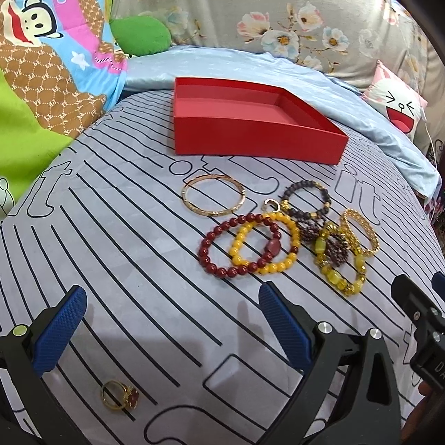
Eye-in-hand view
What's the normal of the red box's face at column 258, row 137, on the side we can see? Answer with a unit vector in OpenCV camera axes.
[0.12, 0.78, -0.62]
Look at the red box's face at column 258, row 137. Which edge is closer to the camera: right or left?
The left edge
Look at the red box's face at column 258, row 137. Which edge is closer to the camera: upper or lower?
The upper edge
